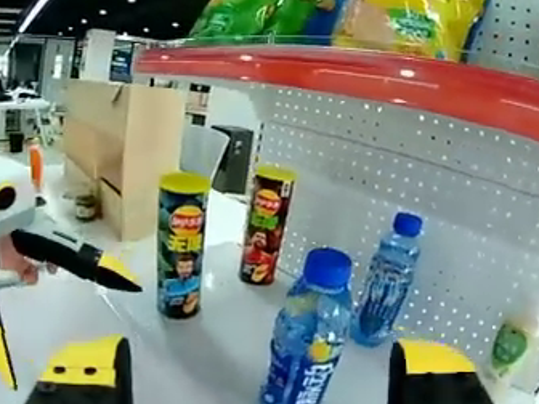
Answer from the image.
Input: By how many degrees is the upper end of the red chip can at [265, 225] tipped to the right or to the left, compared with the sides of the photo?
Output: right by 12 degrees
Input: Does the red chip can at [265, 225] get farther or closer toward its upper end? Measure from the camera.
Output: closer
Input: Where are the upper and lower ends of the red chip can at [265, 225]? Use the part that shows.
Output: [277, 166] and [253, 284]
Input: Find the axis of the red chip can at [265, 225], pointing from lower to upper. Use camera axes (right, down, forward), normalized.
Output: x=0.19, y=-0.94, z=-0.29
